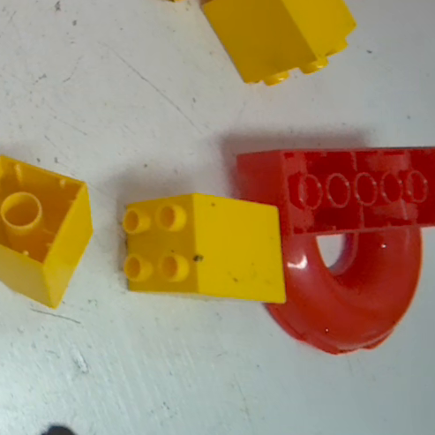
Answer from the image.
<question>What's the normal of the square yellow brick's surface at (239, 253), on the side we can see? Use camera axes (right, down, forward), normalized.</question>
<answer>(0.75, -0.10, -0.66)</answer>
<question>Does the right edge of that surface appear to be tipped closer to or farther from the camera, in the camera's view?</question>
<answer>Farther.</answer>
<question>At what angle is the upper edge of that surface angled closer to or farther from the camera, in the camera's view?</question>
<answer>Farther by 5°.</answer>
